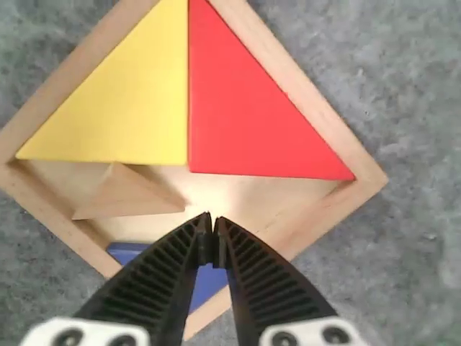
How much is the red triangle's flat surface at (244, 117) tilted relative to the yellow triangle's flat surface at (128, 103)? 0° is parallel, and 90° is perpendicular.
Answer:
2°
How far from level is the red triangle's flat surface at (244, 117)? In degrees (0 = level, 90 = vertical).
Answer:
3°
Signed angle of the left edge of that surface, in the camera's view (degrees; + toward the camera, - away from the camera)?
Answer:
5
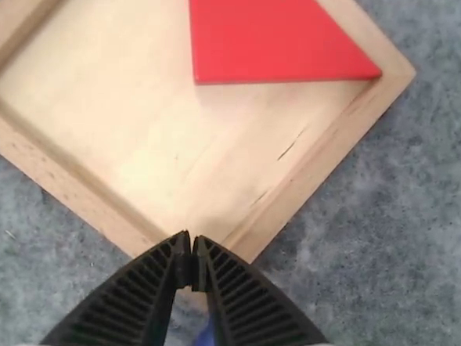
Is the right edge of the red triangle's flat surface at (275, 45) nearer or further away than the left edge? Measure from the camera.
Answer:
Further away
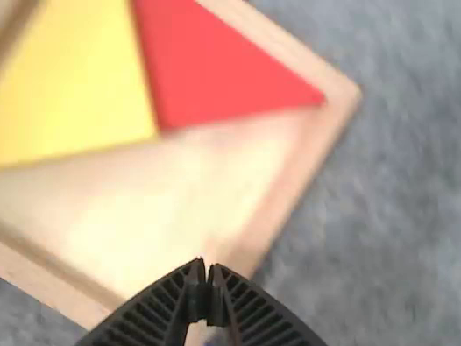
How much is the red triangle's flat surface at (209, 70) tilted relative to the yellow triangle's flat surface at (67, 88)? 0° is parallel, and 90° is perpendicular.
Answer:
5°
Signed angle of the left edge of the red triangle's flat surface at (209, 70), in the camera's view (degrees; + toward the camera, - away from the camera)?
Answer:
3
